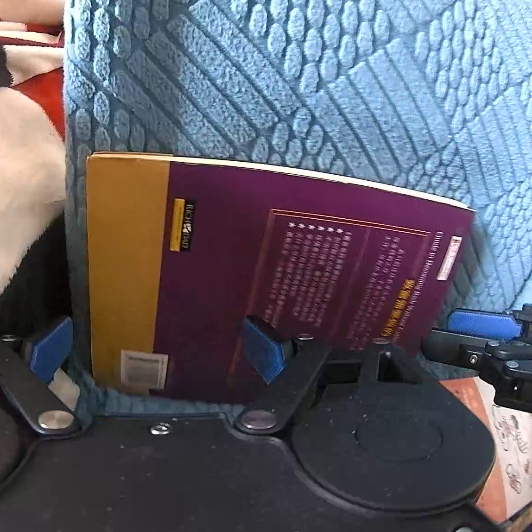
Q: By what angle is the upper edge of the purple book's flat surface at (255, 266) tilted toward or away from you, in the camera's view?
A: 30 deg toward.
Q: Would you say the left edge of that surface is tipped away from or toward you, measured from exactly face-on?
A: Toward.
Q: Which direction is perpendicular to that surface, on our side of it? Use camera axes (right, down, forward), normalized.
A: [0.15, 0.49, -0.86]
